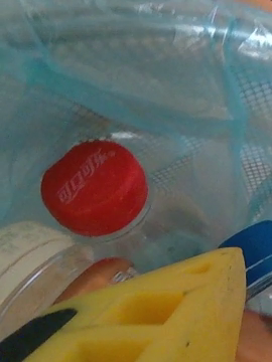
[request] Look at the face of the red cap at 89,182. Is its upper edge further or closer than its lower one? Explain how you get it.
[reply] Normal (right, down, forward): [-0.05, -0.33, -0.94]
Result: Further
